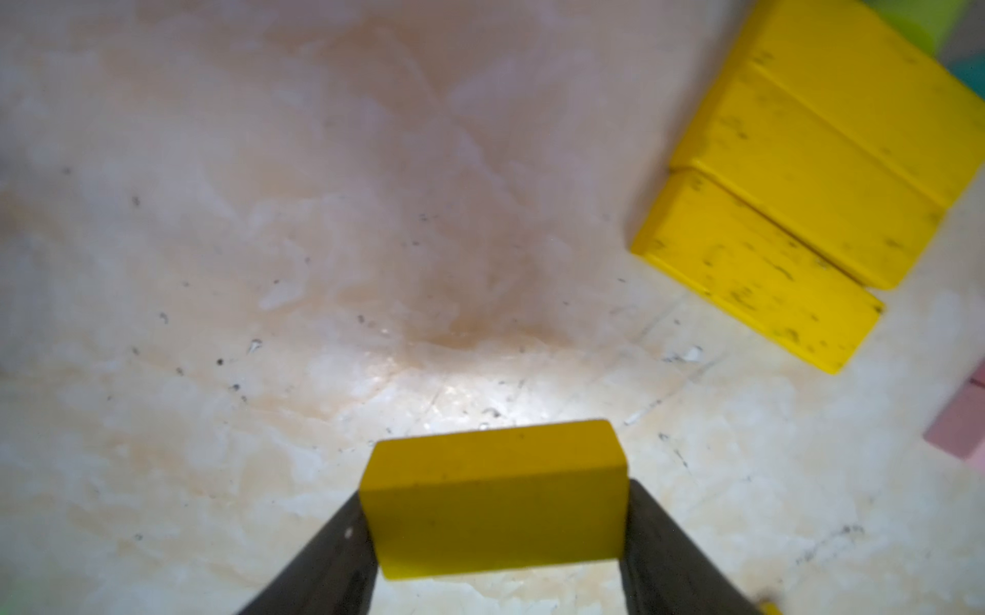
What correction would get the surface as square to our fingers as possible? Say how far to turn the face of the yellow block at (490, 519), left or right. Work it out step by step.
Normal (right, down, forward): (-0.01, 0.29, -0.96)
Fingers: (0.01, -0.46, 0.89)
Result: 0°
